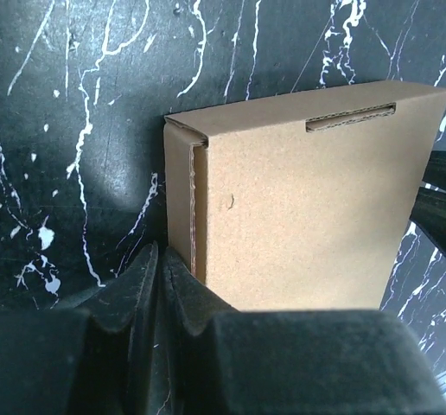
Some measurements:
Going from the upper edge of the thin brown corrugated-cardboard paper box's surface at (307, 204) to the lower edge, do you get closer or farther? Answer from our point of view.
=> Farther.
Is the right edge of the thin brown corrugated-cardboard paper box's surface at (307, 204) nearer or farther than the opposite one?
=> Farther.
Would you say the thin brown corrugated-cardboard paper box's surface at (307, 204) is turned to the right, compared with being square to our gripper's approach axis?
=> Yes.
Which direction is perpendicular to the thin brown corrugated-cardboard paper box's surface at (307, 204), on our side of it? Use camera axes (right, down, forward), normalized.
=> (0.57, 0.40, -0.72)
